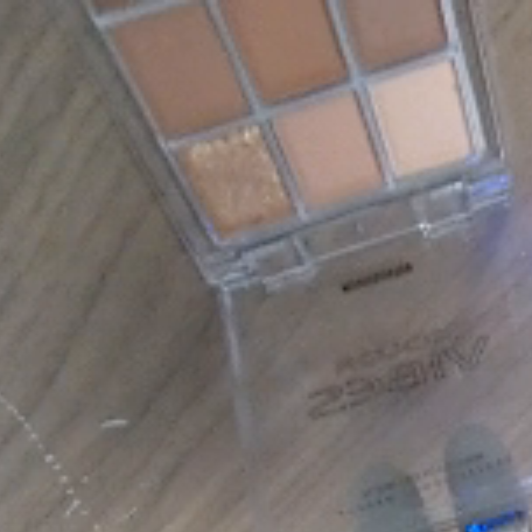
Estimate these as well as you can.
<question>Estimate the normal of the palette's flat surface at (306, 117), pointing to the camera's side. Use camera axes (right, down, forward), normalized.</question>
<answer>(0.01, 0.54, -0.84)</answer>
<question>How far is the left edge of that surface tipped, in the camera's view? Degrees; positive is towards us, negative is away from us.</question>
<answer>2</answer>
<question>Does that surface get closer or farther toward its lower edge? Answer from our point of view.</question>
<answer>farther</answer>
